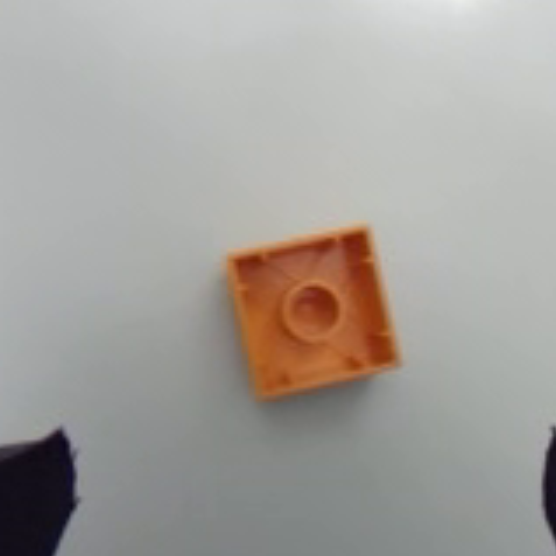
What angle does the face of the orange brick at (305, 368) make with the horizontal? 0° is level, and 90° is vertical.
2°
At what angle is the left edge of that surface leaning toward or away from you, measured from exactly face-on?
toward by 7°
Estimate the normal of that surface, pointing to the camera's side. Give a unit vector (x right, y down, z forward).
[0.09, -0.01, -1.00]
